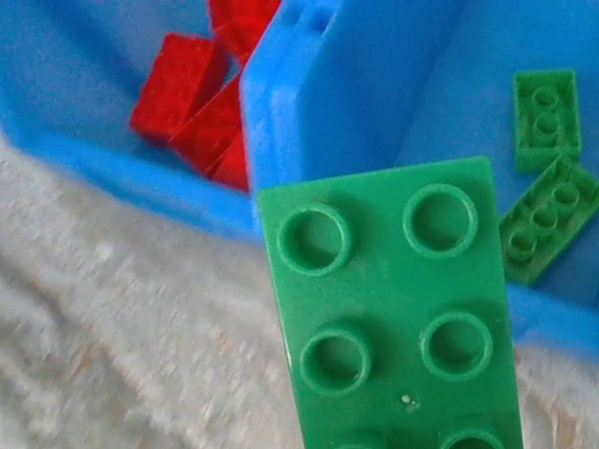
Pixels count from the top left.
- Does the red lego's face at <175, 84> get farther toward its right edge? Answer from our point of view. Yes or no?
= no
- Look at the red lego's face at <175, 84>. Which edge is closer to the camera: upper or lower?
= the lower edge
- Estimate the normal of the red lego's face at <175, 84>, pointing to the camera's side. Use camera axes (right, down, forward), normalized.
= x=-0.27, y=-0.40, z=-0.88
